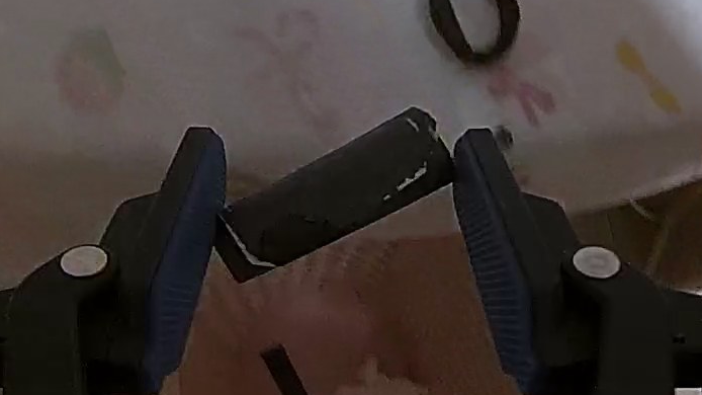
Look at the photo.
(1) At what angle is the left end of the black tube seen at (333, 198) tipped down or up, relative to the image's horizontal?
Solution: 28 degrees down.
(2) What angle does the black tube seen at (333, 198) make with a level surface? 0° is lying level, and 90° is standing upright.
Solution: 8 degrees.
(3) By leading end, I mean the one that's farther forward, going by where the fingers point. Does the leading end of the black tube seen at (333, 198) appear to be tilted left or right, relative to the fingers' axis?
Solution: Right.
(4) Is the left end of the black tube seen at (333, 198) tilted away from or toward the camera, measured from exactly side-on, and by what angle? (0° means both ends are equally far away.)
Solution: 8 degrees toward the camera.
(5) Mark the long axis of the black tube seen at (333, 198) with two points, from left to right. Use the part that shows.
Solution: (220, 255) and (443, 136)
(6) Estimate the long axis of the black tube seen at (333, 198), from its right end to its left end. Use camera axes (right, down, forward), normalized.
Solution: (-0.86, 0.48, -0.16)
